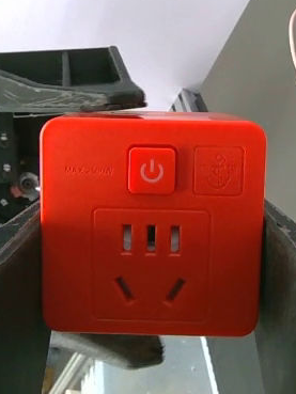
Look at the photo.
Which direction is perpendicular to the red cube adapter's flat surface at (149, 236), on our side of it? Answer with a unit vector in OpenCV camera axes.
[-0.03, 0.21, -0.98]
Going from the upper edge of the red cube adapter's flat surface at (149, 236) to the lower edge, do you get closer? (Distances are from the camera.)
No.
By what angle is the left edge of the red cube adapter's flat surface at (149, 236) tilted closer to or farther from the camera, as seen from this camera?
Farther from the camera by 2 deg.
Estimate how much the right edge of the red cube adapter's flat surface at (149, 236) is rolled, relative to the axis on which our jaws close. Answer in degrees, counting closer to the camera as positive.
0
